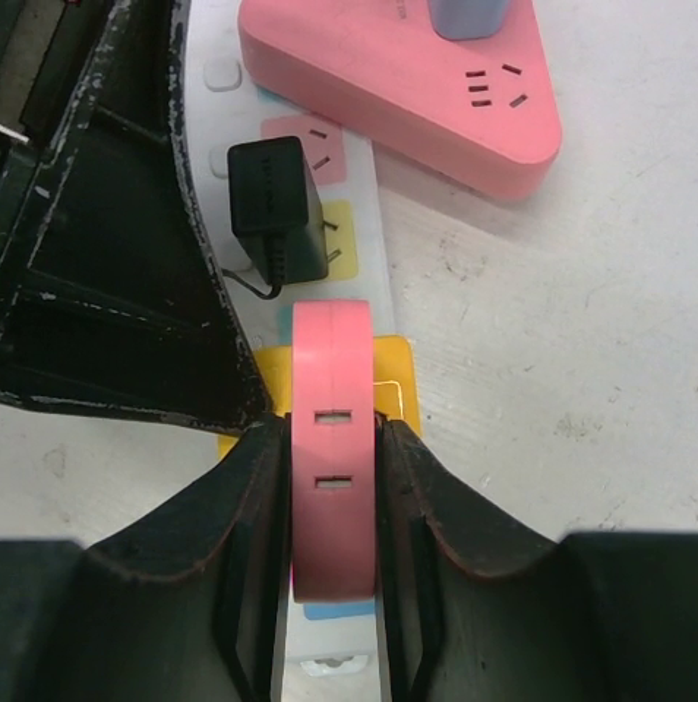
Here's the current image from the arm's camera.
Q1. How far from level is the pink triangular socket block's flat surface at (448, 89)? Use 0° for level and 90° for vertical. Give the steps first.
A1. Normal (right, down, forward): x=0.01, y=-0.25, z=-0.97
Up: x=-0.05, y=-0.21, z=-0.98
Result: 4°

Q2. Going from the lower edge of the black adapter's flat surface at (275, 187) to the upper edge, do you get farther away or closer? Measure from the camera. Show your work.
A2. Normal (right, down, forward): x=-0.08, y=-0.22, z=-0.97
Result: farther away

